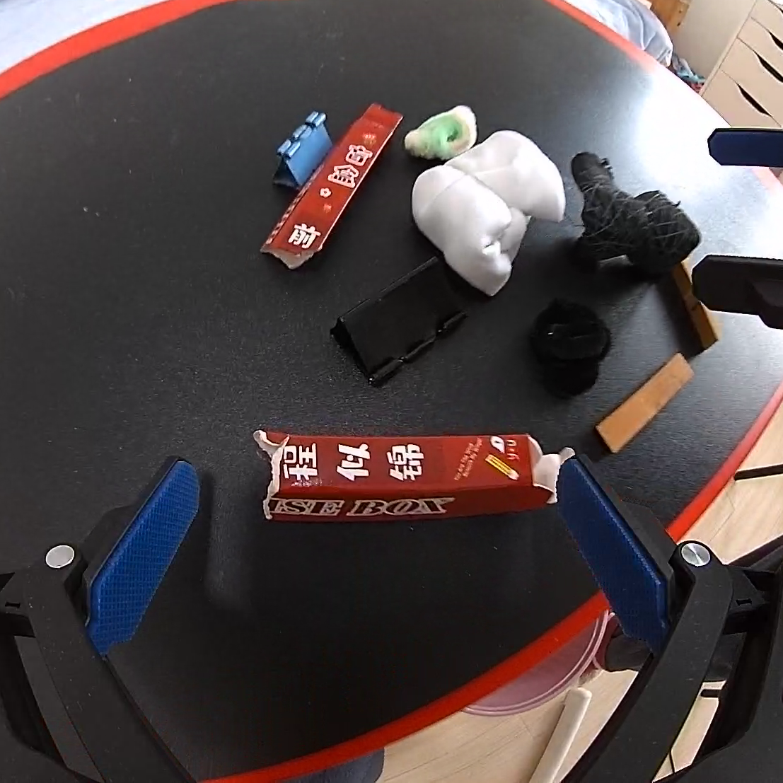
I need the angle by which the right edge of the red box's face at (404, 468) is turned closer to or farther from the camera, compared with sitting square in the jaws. farther from the camera by 5°
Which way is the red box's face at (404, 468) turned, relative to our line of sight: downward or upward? upward
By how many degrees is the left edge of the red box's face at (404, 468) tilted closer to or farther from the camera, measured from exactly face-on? closer to the camera by 9°
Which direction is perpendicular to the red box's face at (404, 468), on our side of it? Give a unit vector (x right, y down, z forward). x=0.13, y=-0.33, z=-0.93
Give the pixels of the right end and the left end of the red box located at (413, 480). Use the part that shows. (573, 473) and (252, 474)
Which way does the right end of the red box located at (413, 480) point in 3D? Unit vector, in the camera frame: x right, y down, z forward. x=0.99, y=0.03, z=0.12
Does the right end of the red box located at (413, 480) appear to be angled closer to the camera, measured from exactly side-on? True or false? false
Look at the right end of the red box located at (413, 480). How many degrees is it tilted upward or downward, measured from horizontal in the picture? 0°
